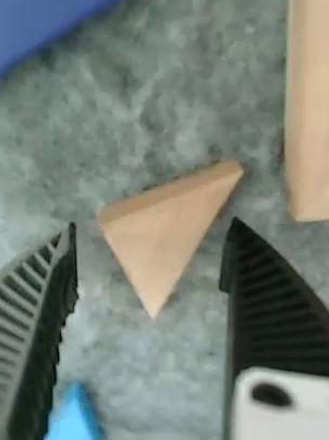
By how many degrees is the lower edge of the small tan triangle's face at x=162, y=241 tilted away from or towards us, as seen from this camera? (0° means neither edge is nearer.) 35° away from us
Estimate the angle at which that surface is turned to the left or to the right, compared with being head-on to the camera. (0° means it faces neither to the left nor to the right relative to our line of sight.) 13° to the right
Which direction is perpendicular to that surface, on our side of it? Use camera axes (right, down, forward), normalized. (0.20, 0.53, -0.83)
